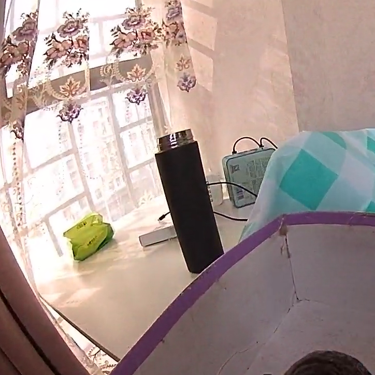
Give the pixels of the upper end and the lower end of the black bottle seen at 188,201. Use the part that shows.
175,132 and 206,270

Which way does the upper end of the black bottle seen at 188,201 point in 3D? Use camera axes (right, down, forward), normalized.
(-0.24, -0.95, -0.18)

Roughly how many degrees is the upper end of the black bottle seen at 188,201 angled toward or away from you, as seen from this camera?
toward by 13°

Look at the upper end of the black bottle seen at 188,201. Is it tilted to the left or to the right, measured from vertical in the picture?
left

